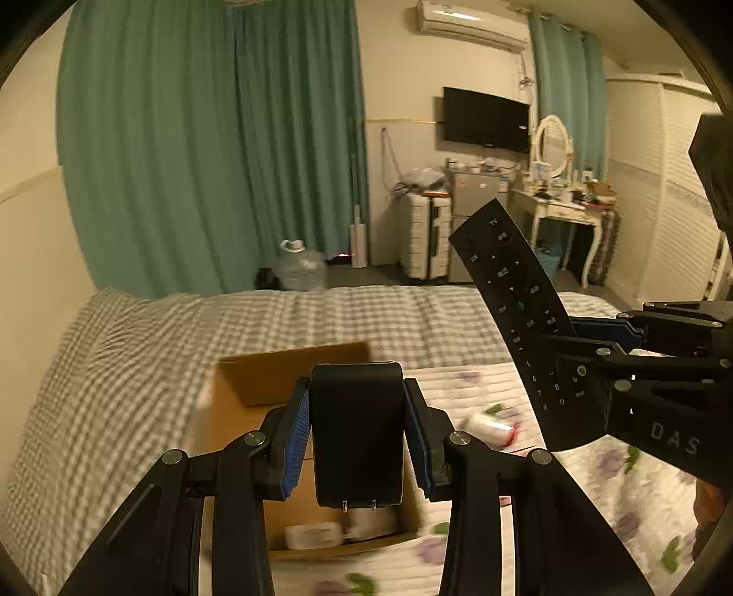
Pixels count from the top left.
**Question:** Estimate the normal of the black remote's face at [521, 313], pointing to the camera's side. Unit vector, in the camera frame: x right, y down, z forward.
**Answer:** x=-0.72, y=0.00, z=-0.69

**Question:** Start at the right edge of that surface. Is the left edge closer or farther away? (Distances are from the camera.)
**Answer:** Farther away

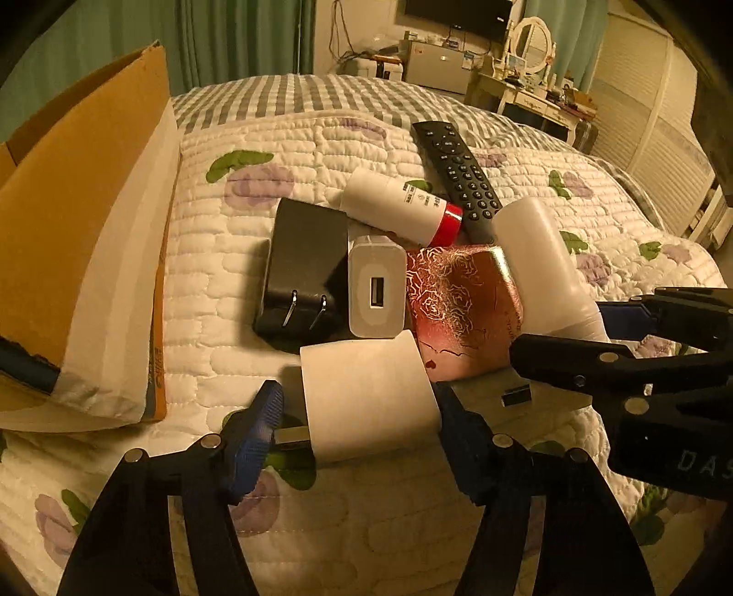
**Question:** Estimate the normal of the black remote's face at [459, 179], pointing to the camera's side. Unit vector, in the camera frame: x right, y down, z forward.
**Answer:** x=-0.06, y=-0.33, z=-0.94

